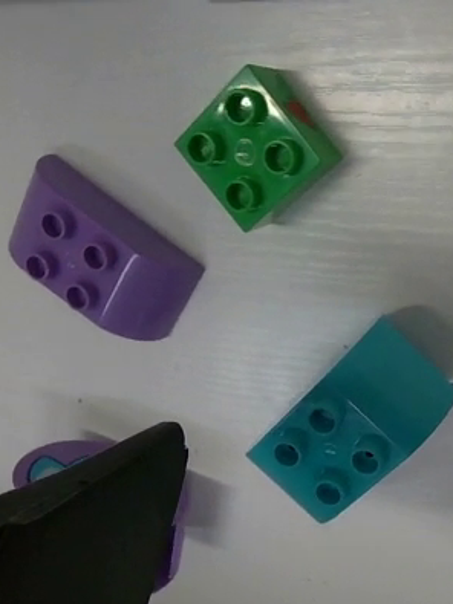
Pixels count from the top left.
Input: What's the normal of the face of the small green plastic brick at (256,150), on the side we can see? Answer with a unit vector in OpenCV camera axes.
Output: (-0.45, 0.27, -0.85)
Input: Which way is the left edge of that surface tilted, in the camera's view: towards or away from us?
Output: Away
